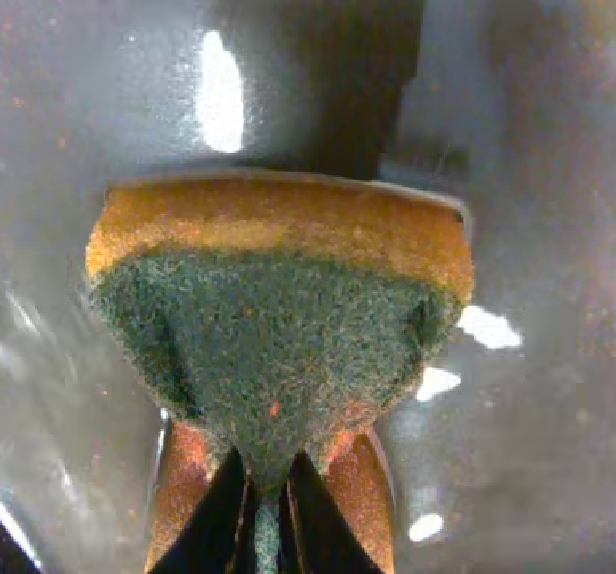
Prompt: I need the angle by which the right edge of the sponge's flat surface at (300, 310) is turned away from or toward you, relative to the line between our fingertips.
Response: Toward by 2°.

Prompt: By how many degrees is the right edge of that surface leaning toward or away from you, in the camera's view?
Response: Away by 1°.

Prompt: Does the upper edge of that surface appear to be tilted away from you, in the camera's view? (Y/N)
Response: N

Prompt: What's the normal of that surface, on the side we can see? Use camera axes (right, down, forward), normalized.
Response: x=0.03, y=0.34, z=-0.94

